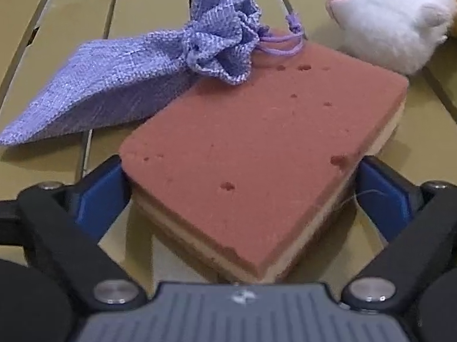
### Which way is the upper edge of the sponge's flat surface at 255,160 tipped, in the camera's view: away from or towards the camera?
Away

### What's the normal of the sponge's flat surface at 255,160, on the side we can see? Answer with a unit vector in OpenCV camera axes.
x=-0.11, y=-0.63, z=-0.77

